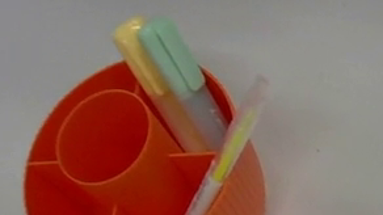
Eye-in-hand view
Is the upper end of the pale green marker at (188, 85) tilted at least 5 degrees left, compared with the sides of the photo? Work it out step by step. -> Ends: upper (150, 19); lower (223, 145)
Result: Yes.
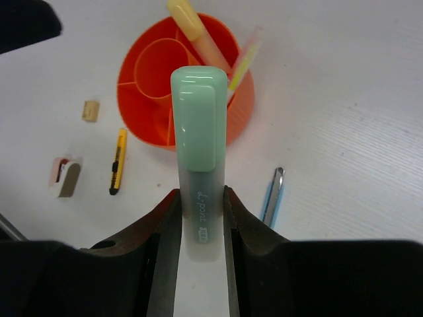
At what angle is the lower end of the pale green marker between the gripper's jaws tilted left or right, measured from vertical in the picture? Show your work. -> Ends: lower (202, 261); upper (200, 66)
Result: 1 degree right.
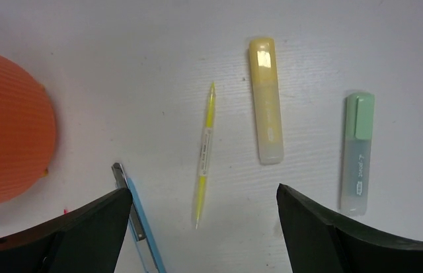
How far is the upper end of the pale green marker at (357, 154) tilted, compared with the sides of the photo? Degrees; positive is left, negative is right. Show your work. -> Ends: upper (361, 92); lower (354, 216)
Result: -3
